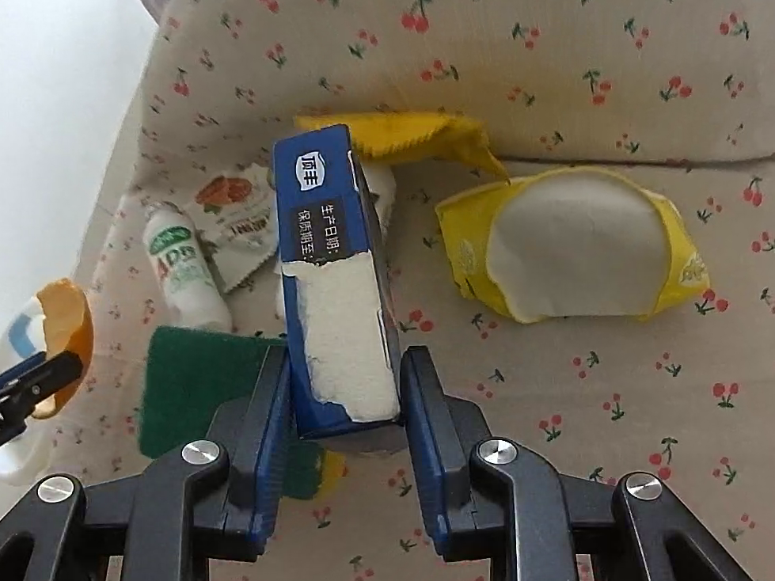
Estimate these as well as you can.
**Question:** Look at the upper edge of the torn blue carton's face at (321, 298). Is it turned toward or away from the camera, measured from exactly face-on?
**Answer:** away from the camera

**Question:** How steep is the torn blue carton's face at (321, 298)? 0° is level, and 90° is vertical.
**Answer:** 10 degrees

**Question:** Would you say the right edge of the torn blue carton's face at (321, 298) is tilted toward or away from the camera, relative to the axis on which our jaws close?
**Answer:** toward the camera

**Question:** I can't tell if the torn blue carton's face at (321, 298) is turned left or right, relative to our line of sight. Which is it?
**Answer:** left

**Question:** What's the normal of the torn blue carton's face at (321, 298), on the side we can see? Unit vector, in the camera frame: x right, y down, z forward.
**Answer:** [-0.15, -0.41, -0.90]

